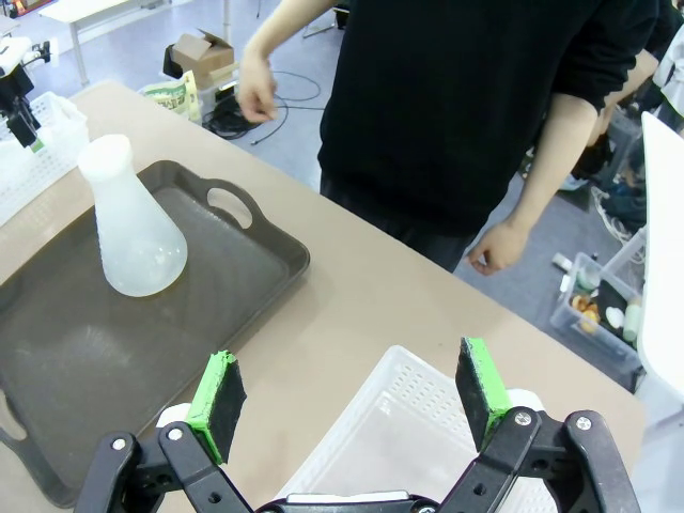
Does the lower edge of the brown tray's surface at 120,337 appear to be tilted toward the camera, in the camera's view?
Yes.

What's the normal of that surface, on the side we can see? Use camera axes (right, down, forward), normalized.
x=0.10, y=-0.59, z=-0.80

